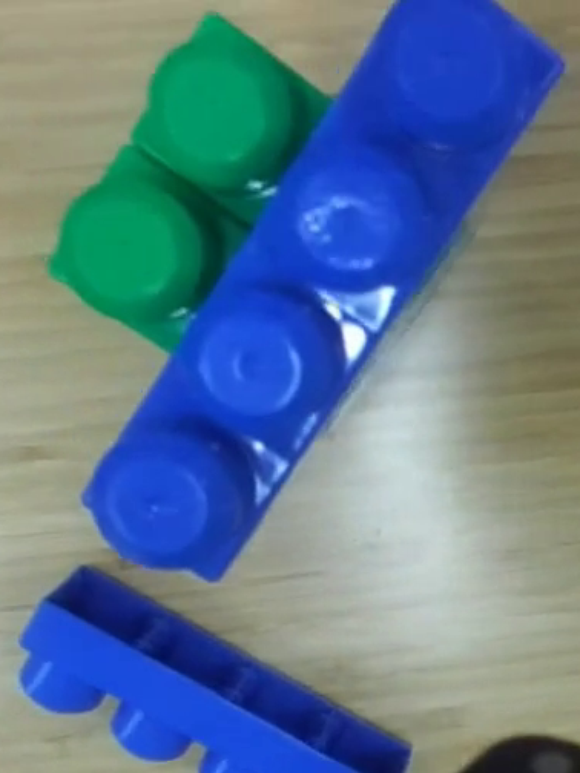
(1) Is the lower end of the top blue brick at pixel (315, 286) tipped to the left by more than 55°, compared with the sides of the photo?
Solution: no
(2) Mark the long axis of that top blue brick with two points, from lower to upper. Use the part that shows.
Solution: (131, 560) and (502, 7)
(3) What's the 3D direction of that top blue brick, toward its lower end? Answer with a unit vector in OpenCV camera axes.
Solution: x=-0.54, y=0.82, z=0.17
